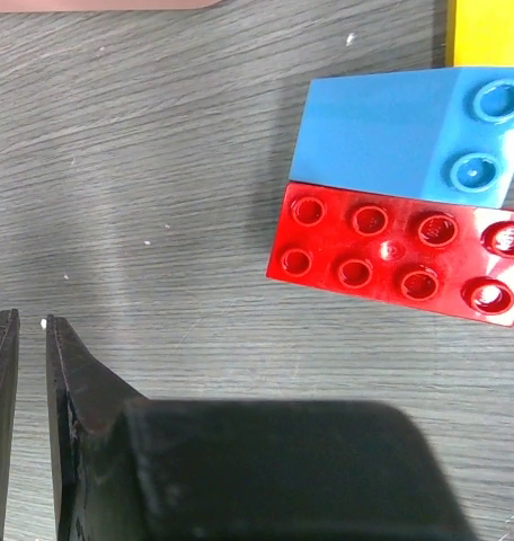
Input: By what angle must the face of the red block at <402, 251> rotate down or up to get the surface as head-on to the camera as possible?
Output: Turn it up by 10 deg.
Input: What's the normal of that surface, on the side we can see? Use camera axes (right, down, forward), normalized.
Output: x=-0.12, y=0.20, z=-0.97
